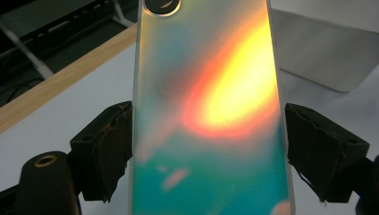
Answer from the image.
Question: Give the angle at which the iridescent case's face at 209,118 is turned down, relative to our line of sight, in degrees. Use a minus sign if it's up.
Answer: -5

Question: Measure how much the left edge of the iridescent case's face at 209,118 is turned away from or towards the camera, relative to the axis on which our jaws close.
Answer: away by 2°

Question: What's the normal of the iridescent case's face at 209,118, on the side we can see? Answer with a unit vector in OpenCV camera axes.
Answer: (-0.03, -0.14, -0.99)

